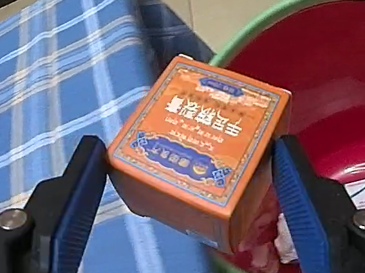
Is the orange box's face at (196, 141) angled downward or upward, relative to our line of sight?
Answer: Up
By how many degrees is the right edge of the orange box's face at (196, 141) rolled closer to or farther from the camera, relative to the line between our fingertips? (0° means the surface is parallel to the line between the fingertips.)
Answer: 5 deg closer
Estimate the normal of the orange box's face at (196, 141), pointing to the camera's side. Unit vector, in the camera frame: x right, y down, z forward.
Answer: [-0.10, -0.48, -0.87]
